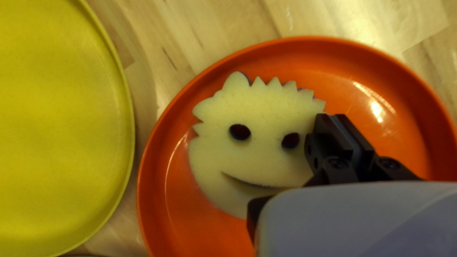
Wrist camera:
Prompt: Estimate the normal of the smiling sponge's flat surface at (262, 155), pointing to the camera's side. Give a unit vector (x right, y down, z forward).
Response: x=-0.18, y=0.22, z=-0.96

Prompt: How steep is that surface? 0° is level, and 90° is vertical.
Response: 8 degrees

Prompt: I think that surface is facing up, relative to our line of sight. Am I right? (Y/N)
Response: N

